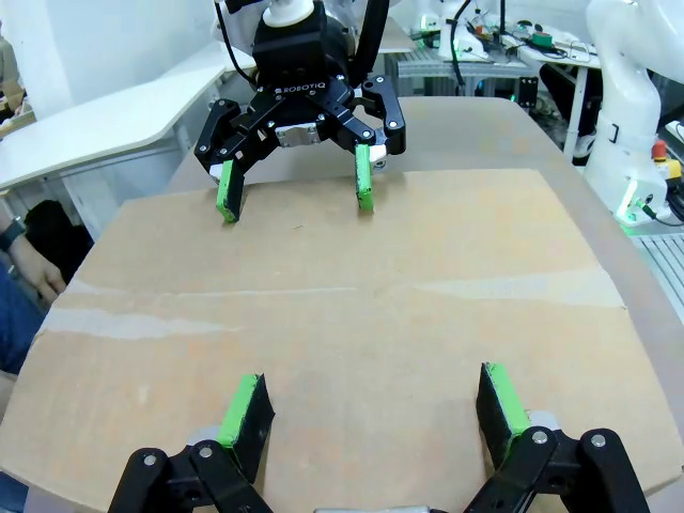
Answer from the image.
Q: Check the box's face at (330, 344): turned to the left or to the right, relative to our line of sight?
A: to the left
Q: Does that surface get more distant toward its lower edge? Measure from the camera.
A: no
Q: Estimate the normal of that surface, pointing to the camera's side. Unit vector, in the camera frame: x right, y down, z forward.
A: x=-0.09, y=-0.75, z=-0.65
